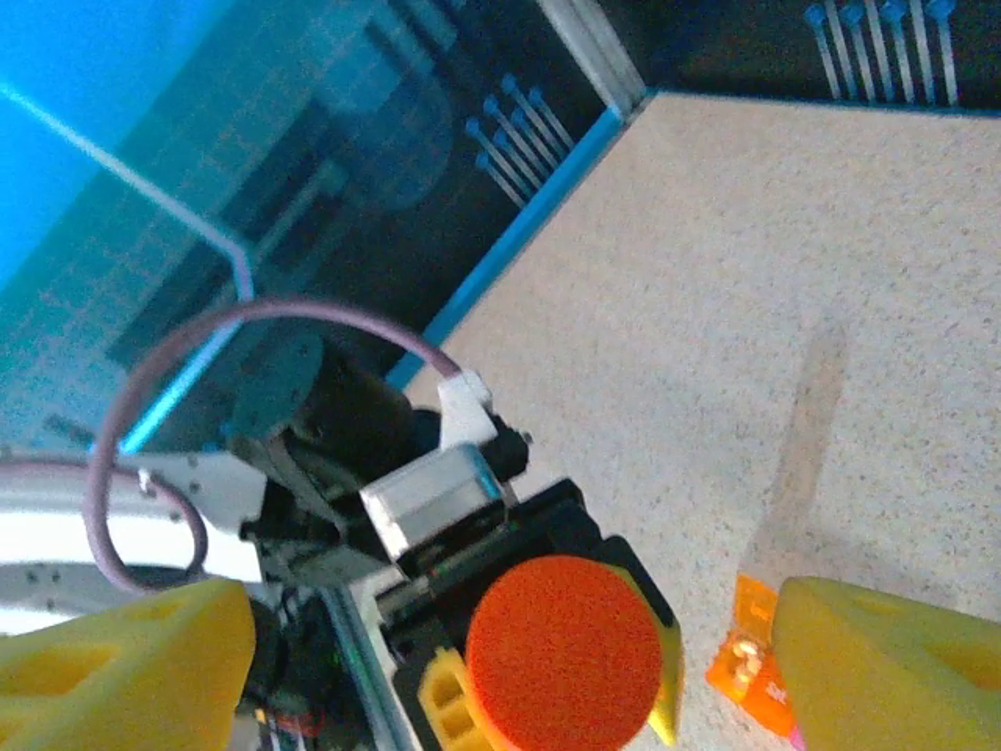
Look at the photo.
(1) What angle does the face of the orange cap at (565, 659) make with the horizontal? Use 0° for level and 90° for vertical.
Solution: 36 degrees.
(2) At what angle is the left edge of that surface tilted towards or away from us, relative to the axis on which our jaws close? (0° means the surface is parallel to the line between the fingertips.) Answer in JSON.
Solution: {"direction": "away", "degrees": 1}
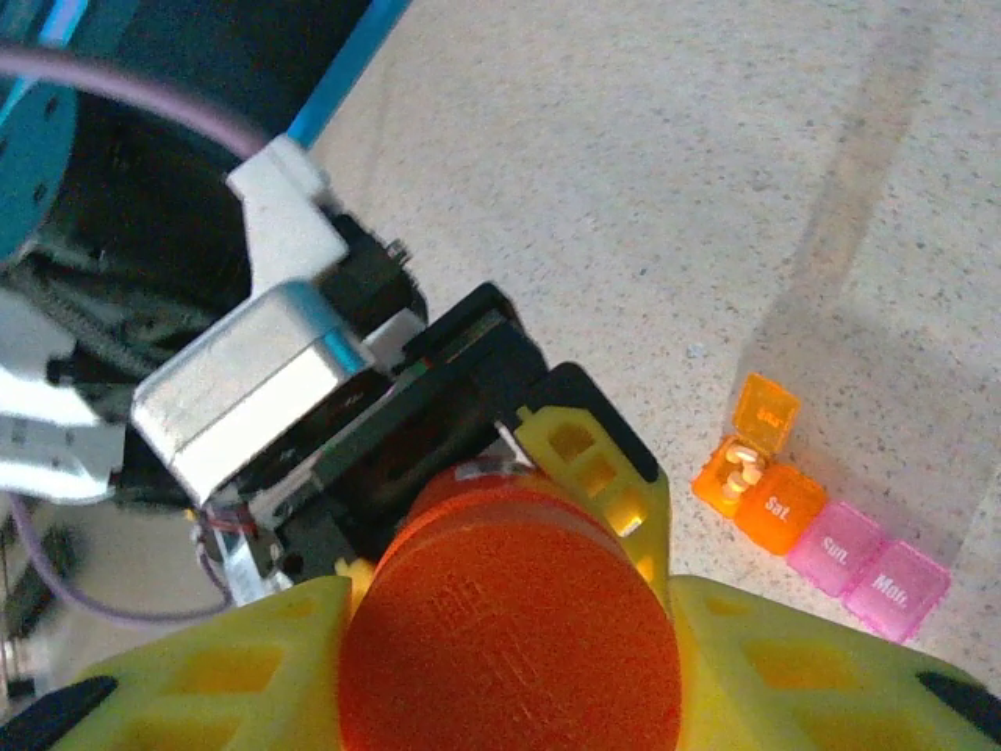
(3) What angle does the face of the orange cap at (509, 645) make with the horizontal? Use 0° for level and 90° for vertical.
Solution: 36 degrees.
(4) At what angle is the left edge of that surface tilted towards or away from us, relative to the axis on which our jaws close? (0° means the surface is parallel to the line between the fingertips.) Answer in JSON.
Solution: {"direction": "towards", "degrees": 2}
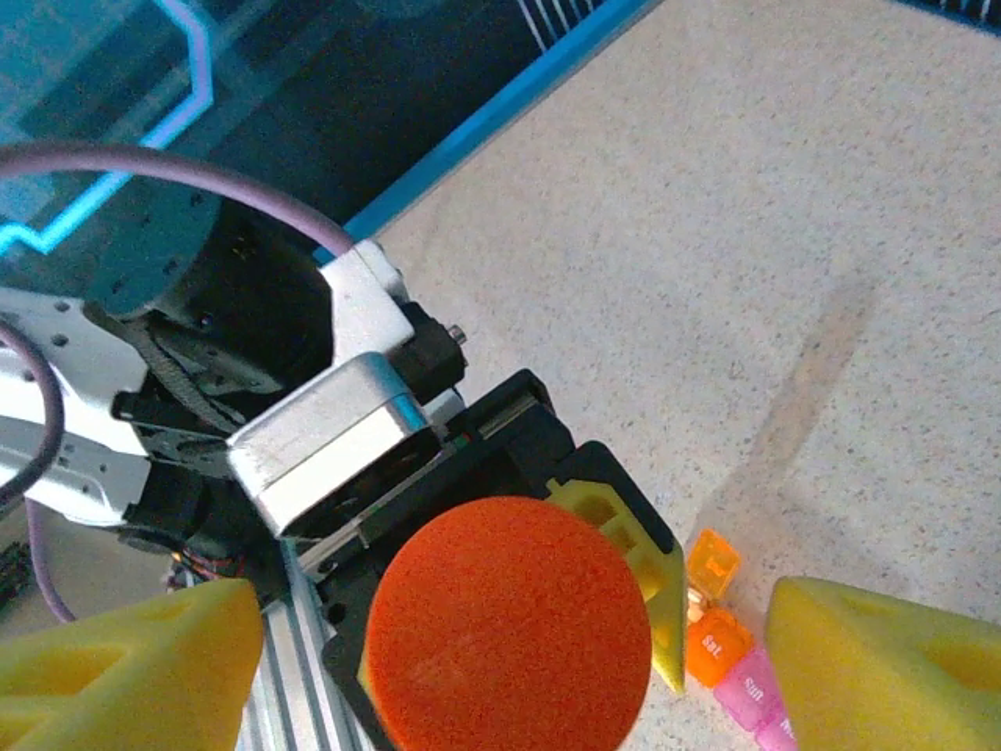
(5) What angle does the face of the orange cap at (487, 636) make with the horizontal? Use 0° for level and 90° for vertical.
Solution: 25 degrees.
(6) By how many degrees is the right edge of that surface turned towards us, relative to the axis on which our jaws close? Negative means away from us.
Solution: 2
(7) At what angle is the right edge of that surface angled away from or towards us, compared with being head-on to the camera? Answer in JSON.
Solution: {"direction": "towards", "degrees": 4}
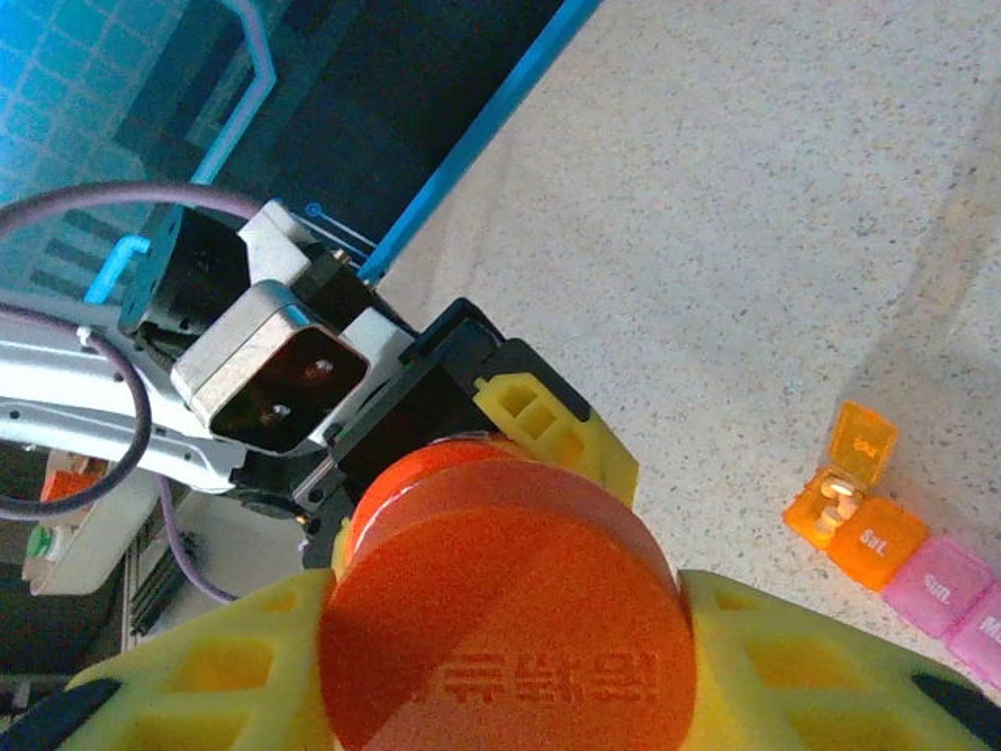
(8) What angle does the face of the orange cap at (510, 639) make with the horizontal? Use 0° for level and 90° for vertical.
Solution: 49 degrees.
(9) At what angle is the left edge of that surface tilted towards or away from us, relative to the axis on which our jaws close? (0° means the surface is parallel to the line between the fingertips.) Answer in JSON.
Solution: {"direction": "none", "degrees": 0}
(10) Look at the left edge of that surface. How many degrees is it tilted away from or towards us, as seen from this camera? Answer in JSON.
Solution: {"direction": "none", "degrees": 0}
